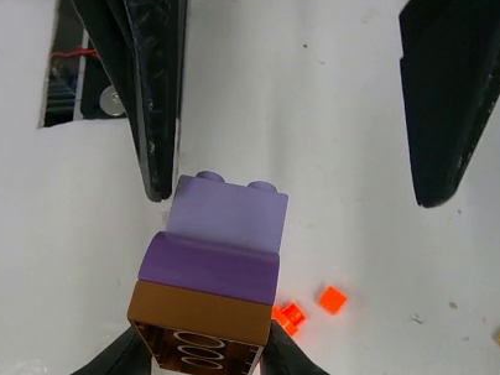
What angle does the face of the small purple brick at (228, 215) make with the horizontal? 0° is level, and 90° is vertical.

16 degrees

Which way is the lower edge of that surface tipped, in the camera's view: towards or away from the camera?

towards

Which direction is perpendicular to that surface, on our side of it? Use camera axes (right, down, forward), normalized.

[0.09, -0.55, -0.83]

